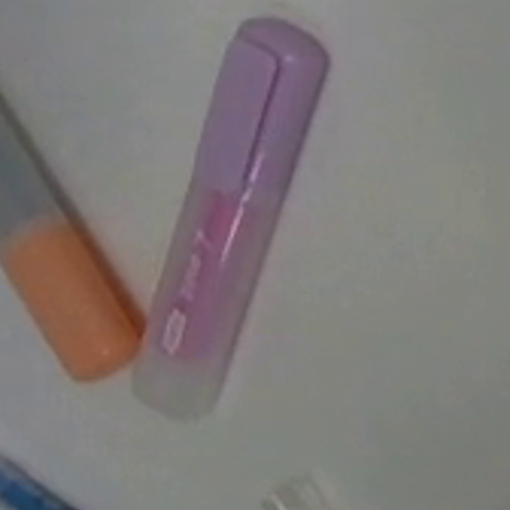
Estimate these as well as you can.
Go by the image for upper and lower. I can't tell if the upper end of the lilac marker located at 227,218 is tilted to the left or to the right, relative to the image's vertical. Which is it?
Right
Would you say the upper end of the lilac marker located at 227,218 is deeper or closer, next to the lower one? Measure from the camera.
Closer
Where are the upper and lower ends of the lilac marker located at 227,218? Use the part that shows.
288,23 and 167,415
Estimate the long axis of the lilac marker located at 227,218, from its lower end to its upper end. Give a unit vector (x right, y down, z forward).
(0.27, -0.86, -0.44)
